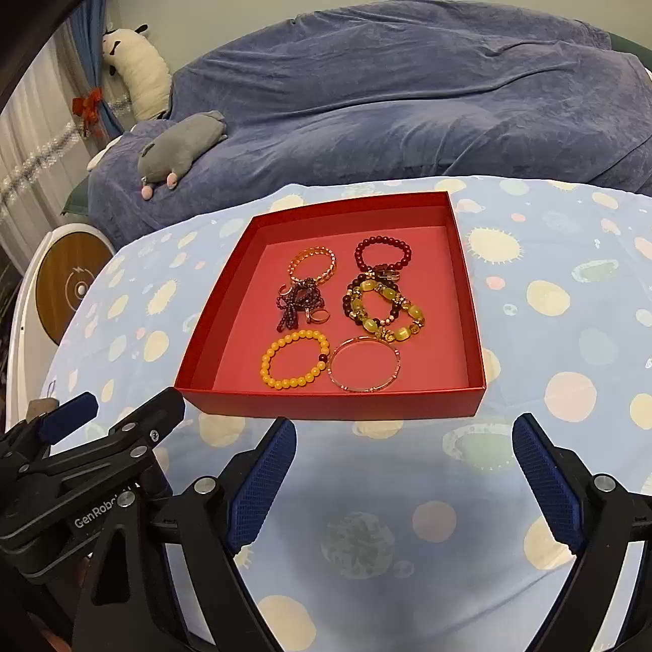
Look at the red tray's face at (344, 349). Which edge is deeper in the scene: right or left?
the left edge
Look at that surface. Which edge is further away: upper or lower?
the upper edge
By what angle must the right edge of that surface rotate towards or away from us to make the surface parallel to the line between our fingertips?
turn it 5° away from us
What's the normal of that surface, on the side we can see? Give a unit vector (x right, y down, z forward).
x=-0.28, y=-0.60, z=-0.75
